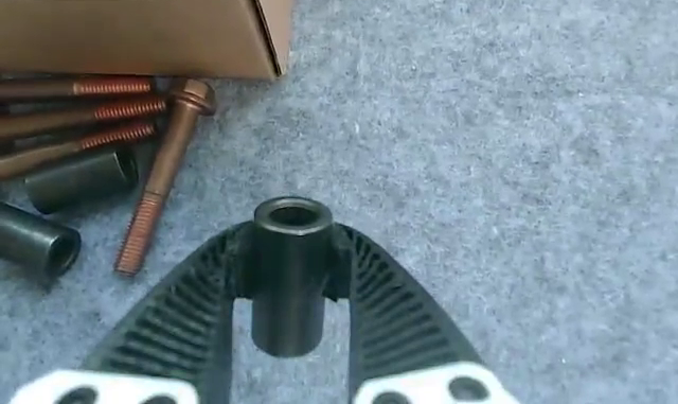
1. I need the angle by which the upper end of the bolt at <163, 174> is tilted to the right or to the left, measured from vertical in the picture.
22 degrees to the right.
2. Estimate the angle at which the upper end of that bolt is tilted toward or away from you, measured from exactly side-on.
4 degrees away from me.
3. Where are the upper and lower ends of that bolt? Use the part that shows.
<200, 80> and <123, 274>
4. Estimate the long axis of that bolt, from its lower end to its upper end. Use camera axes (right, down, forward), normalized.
x=0.29, y=-0.95, z=0.11
